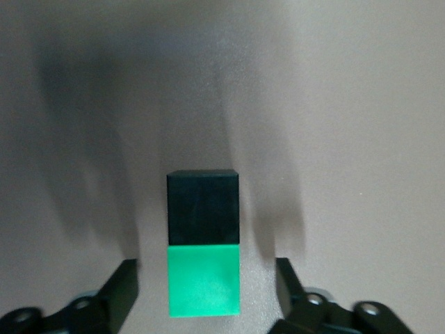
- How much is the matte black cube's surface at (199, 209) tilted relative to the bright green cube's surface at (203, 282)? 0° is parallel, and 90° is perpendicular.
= 1 degree
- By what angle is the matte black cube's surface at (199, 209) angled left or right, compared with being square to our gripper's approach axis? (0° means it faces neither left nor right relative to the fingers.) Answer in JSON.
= {"direction": "right", "degrees": 1}
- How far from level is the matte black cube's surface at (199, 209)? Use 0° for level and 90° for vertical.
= 1 degree
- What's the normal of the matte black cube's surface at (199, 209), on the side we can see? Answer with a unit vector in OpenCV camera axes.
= [0.02, 0.03, -1.00]
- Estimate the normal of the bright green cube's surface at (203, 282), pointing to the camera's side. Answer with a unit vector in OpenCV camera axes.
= [0.03, 0.05, -1.00]
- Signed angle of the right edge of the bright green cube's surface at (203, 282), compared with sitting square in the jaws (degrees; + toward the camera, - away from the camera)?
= -2
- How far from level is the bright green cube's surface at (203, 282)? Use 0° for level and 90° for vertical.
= 2 degrees
